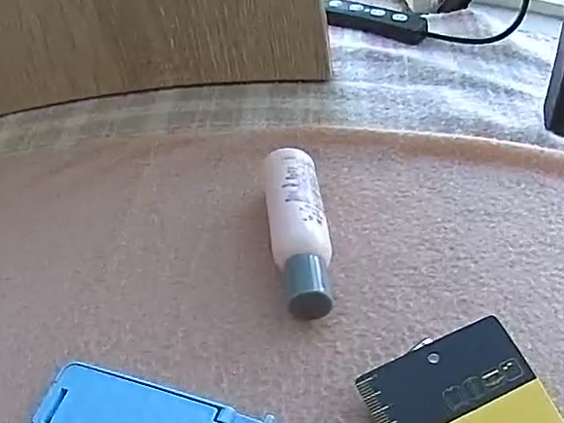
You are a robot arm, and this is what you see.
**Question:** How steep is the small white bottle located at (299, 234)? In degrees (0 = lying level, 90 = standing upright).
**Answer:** 6°

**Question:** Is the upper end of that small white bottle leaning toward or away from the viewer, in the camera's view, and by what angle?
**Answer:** away by 41°

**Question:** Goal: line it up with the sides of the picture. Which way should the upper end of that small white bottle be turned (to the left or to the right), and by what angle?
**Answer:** turn it right by 7°

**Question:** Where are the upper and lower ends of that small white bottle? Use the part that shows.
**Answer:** (286, 147) and (308, 321)

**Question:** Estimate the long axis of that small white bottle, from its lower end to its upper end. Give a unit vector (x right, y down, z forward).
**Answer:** (-0.07, -0.73, 0.68)

